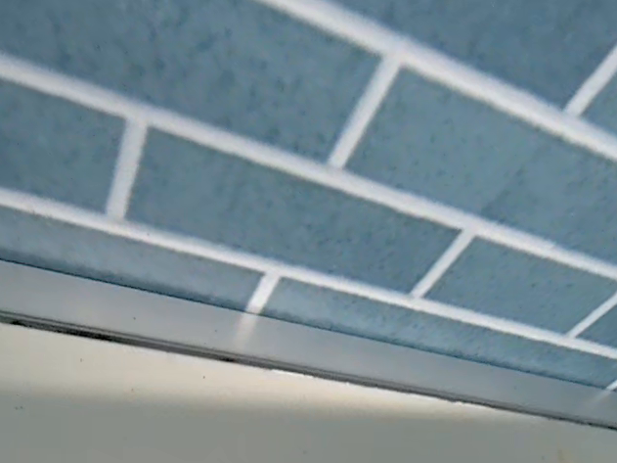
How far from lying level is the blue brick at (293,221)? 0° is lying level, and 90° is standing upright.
0 deg.
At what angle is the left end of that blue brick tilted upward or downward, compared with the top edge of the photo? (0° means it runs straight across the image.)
Up by 17 deg.
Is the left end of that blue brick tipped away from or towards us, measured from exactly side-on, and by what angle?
Towards by 24 deg.
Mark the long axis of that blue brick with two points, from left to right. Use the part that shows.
(133,174) and (444,267)
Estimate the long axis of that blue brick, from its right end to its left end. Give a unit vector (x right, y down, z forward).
(-0.89, -0.22, -0.41)
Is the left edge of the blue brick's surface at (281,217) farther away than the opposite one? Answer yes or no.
No.
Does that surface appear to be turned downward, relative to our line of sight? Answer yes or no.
Yes.
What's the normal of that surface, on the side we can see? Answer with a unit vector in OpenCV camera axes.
(0.13, 0.71, -0.69)
